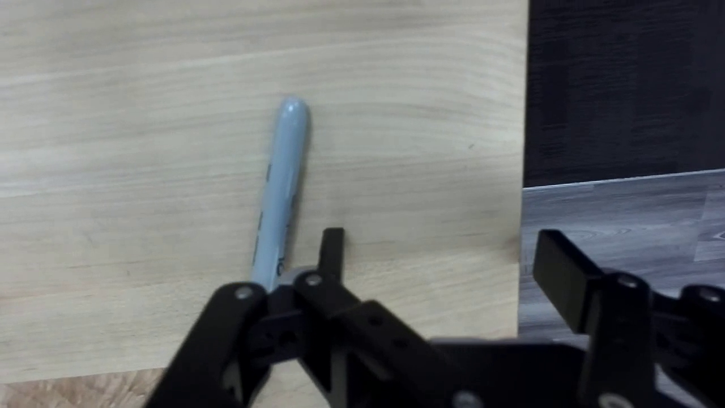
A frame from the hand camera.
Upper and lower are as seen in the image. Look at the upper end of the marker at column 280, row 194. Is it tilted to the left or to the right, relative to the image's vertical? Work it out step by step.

Ends: upper column 296, row 97; lower column 263, row 291
Result: To the right.

